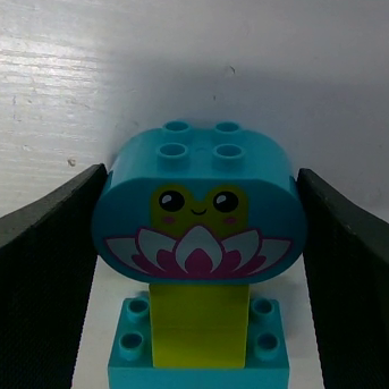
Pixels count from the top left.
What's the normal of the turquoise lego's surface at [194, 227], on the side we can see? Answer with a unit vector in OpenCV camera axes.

(-0.06, 0.52, -0.85)

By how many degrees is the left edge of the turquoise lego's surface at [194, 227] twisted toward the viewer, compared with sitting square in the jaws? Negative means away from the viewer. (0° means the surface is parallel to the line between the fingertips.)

0

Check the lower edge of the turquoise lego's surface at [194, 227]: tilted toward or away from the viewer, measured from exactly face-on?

Away

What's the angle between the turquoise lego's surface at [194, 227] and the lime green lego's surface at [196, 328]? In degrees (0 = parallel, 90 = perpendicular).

2°

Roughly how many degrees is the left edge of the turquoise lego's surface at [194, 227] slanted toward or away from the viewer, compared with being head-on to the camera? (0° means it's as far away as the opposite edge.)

Away by 4°

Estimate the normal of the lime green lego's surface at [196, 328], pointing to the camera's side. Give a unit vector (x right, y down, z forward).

(-0.05, 0.54, -0.84)

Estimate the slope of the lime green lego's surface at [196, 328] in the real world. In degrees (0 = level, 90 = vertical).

1°

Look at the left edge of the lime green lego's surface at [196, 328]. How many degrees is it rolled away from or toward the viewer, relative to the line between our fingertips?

Toward by 1°

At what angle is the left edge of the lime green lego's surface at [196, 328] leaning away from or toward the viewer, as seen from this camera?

Away by 3°

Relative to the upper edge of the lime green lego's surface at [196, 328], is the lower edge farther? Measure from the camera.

Yes

